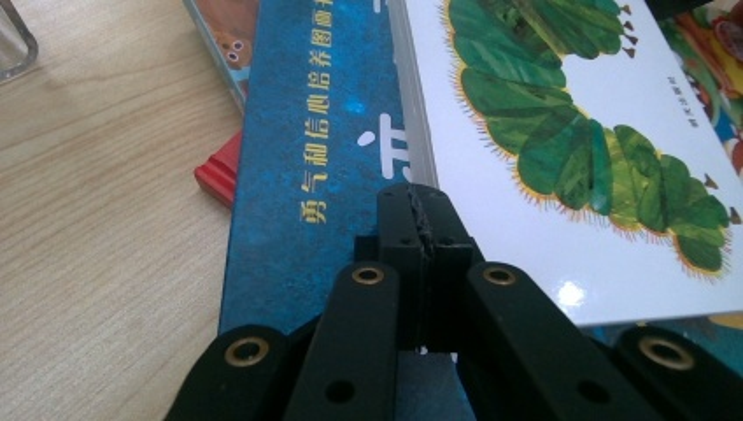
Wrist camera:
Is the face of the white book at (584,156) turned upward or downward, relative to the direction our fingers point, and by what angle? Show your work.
Normal (right, down, forward): (0.24, -0.38, -0.89)
Fingers: (0.00, -0.32, 0.95)
Result: Up by 42°
